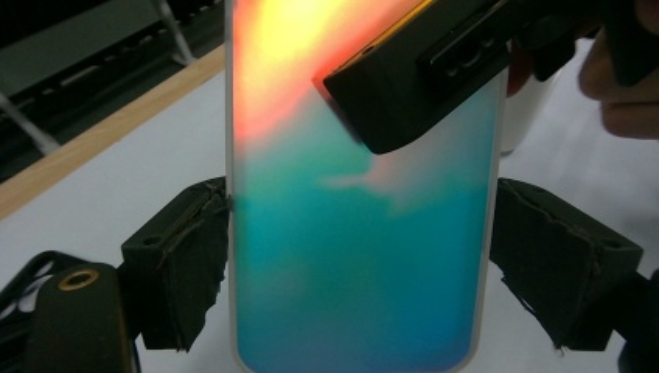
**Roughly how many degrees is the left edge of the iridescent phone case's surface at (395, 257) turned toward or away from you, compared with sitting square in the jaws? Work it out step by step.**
Normal (right, down, forward): x=-0.01, y=0.17, z=-0.98
Line between the fingertips: x=1.00, y=0.00, z=0.00
Result: Away from me by 1 deg.

